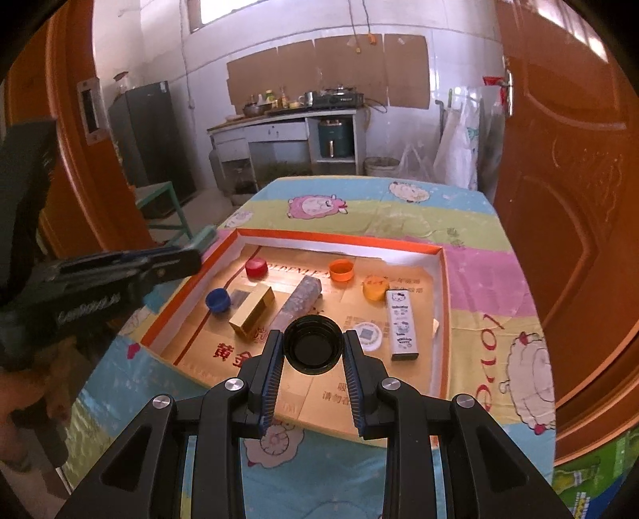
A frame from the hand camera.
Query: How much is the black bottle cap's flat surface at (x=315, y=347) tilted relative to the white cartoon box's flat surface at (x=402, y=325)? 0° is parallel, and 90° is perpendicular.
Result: 25 degrees
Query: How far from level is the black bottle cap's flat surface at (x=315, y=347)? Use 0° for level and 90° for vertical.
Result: 27 degrees
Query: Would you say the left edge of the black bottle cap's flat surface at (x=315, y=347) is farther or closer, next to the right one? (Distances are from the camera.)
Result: Farther
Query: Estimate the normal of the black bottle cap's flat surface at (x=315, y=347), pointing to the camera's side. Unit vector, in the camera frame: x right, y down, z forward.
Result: [-0.13, -0.41, -0.90]
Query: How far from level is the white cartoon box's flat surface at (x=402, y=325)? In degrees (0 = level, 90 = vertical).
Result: 2 degrees
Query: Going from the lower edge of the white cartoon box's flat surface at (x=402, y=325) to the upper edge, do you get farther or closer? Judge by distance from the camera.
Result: Farther
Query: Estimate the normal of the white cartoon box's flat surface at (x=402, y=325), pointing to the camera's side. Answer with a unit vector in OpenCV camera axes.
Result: [-0.12, -0.76, -0.64]
